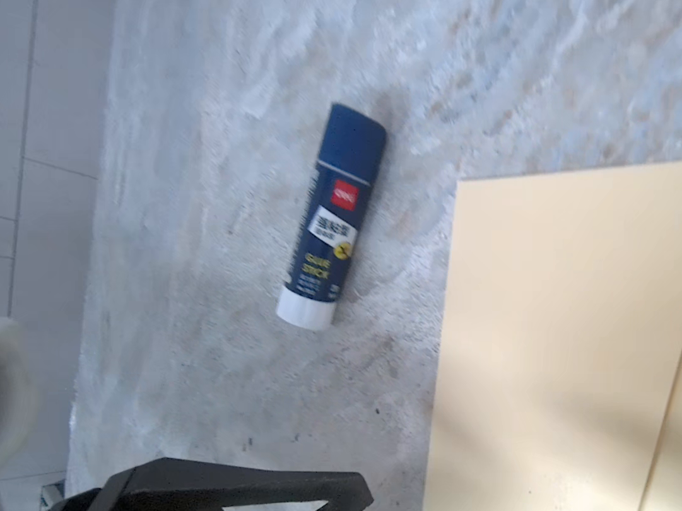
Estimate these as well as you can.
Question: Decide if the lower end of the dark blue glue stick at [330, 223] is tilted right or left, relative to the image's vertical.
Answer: Left.

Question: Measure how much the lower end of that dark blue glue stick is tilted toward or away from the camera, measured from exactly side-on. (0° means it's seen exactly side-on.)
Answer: 7° away.

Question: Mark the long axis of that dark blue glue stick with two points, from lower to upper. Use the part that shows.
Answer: [303, 327] and [359, 112]

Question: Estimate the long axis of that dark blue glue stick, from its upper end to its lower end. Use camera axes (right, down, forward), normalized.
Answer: (-0.29, 0.94, 0.16)

